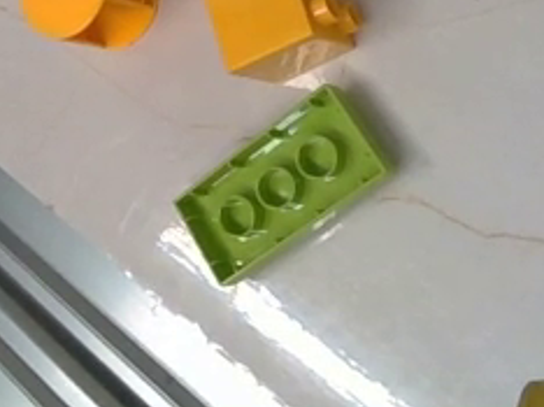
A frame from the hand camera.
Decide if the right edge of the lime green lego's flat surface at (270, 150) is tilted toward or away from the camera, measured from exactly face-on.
Toward the camera.
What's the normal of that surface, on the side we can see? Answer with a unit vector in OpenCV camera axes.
(-0.49, -0.05, -0.87)
